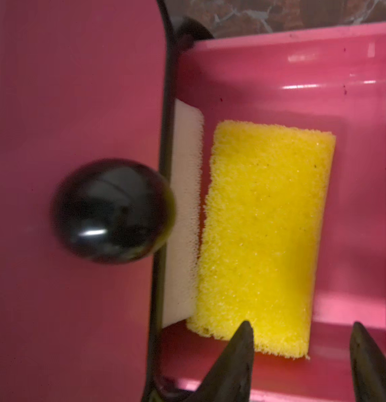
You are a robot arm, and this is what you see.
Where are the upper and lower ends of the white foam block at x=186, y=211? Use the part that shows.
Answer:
x=191, y=102 and x=181, y=324
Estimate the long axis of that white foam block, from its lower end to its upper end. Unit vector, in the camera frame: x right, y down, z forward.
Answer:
[0.04, -1.00, 0.03]
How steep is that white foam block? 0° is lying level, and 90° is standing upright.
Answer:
0 degrees
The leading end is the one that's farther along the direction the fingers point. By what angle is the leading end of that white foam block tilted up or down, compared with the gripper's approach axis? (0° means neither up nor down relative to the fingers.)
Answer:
up by 61 degrees
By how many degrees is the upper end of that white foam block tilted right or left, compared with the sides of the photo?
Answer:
right by 3 degrees
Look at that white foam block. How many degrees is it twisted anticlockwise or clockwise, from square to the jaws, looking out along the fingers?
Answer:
clockwise by 1 degree
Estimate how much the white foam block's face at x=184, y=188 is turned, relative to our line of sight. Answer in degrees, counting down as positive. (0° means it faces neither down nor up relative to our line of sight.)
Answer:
-2
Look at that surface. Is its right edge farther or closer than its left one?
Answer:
farther
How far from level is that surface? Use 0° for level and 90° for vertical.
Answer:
80 degrees
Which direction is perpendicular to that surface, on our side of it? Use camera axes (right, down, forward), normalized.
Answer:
[0.67, 0.00, -0.74]
